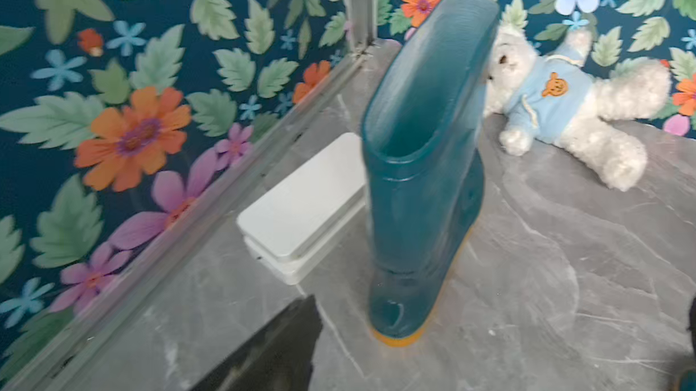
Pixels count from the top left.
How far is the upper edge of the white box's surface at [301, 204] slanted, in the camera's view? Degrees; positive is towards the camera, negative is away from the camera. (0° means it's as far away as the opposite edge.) -34
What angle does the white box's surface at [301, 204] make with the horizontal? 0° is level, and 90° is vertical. 4°
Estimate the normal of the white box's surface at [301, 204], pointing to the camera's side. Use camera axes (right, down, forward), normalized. [-0.06, -0.56, -0.83]
